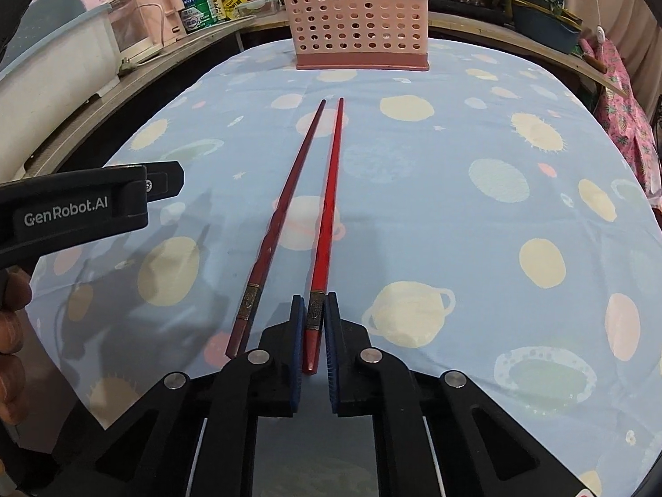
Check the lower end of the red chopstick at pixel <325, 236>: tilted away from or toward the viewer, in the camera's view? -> Toward
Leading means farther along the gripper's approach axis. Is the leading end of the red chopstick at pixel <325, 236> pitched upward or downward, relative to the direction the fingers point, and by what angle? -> Up by 40 degrees
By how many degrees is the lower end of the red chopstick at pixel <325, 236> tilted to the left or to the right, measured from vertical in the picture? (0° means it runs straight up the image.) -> Left by 7 degrees
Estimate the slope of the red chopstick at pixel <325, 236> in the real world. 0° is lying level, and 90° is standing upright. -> 0 degrees
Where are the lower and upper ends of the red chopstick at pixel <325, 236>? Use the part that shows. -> <307, 374> and <341, 98>
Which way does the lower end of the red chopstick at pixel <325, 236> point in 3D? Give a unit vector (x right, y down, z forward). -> x=-0.09, y=0.83, z=-0.54
